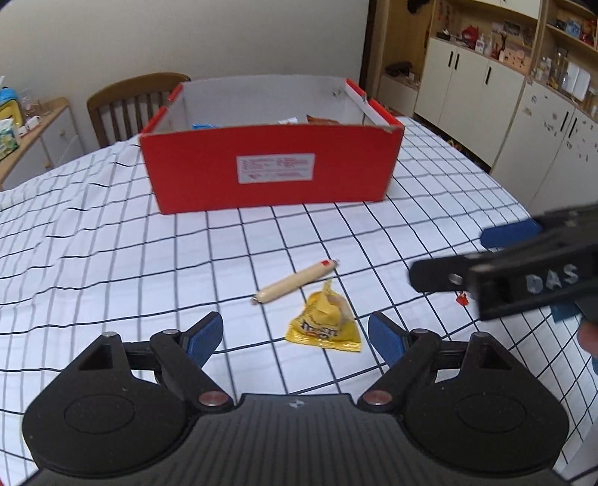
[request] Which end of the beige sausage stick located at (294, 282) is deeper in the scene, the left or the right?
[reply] Right.
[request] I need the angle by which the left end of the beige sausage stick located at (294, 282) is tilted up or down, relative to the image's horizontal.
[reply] 25° down.
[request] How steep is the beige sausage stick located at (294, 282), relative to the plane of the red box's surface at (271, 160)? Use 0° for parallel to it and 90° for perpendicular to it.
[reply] 23°.
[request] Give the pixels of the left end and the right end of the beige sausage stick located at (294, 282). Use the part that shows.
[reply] (252, 301) and (337, 261)
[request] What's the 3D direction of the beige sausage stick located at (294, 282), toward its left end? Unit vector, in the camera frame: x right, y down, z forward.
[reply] [-0.85, 0.36, -0.38]
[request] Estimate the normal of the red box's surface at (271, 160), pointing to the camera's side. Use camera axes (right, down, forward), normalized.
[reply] [0.14, 0.78, -0.62]
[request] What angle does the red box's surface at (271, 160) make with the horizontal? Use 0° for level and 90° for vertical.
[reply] 86°.
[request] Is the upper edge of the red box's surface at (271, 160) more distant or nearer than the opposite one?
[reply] Nearer.
